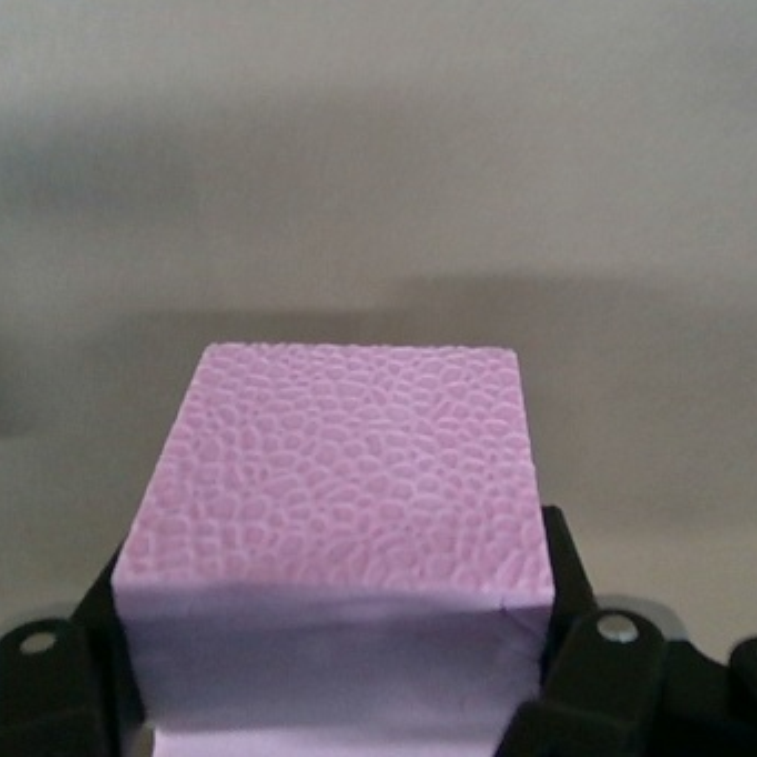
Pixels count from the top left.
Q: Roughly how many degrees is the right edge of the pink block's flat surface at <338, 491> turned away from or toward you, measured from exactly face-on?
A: toward by 3°
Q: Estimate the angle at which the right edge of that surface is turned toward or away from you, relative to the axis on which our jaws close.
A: away by 1°
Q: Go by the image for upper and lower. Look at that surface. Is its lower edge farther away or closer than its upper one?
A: closer
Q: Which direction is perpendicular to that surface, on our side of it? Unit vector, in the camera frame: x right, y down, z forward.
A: x=-0.01, y=-0.81, z=-0.58
